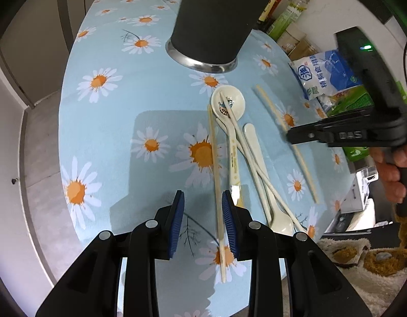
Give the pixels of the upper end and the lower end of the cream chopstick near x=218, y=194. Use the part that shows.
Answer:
x=209, y=104 and x=224, y=283
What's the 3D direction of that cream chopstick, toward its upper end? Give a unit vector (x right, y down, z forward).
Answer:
[-0.07, -0.95, 0.29]
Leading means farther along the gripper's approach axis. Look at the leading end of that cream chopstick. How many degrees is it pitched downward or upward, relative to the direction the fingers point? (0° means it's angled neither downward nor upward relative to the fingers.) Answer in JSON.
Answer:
{"direction": "up", "degrees": 57}
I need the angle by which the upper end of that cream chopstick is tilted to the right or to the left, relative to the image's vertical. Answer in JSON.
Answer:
{"direction": "left", "degrees": 5}
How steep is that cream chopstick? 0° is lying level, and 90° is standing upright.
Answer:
1 deg.
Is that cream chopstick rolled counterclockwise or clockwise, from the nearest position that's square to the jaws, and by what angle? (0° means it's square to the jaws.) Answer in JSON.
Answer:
{"direction": "CCW", "degrees": 5}
